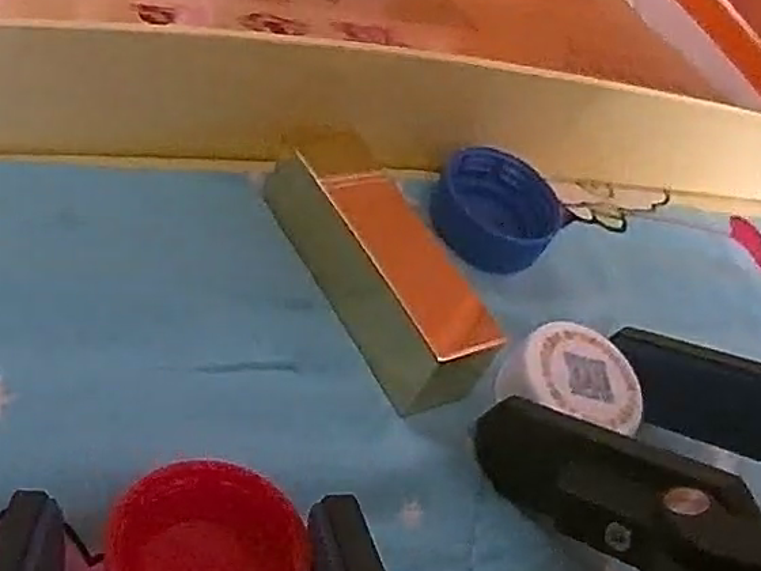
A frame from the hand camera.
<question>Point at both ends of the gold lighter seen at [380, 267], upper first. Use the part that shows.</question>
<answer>[295, 139] and [461, 396]</answer>
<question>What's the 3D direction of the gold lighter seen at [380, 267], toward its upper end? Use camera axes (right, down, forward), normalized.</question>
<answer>[-0.48, -0.76, 0.44]</answer>
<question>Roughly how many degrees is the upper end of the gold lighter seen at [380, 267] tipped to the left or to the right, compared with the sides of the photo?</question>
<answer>33° to the left</answer>
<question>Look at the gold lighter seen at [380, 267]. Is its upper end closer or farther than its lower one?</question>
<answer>farther</answer>
